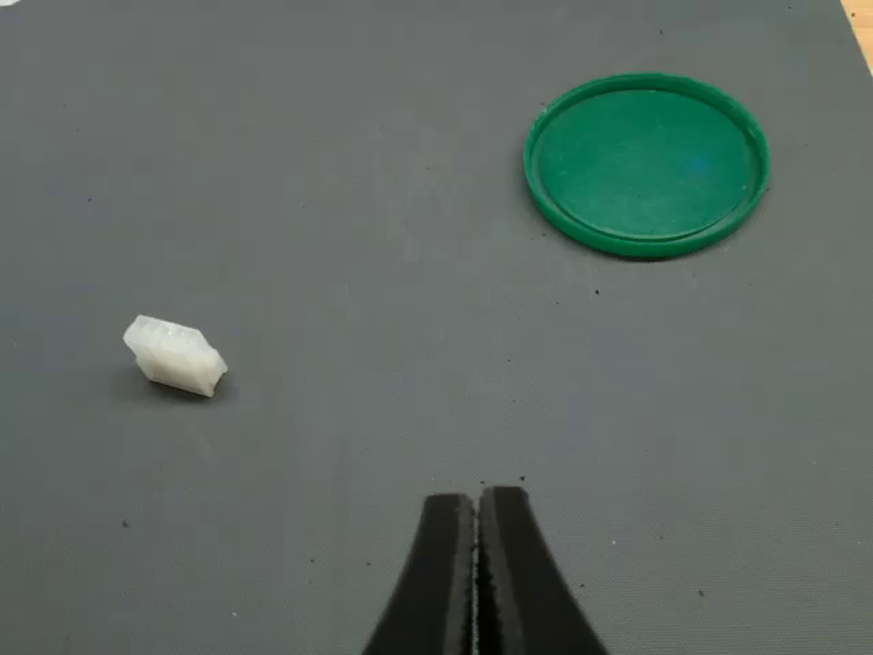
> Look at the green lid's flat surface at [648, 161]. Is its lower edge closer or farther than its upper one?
Closer.
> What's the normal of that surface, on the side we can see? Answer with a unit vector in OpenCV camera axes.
x=-0.12, y=-0.57, z=-0.81
